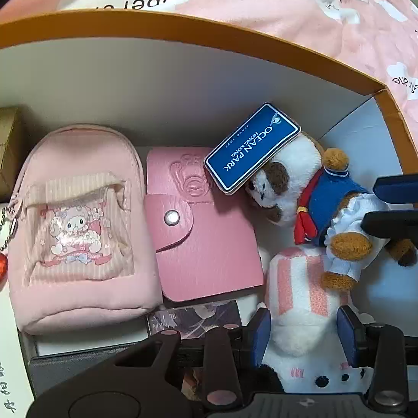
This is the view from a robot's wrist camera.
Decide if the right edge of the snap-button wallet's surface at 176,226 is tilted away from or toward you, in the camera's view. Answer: away
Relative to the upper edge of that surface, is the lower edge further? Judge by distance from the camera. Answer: no
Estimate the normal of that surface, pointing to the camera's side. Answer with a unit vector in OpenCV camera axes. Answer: (0.36, -0.39, -0.85)
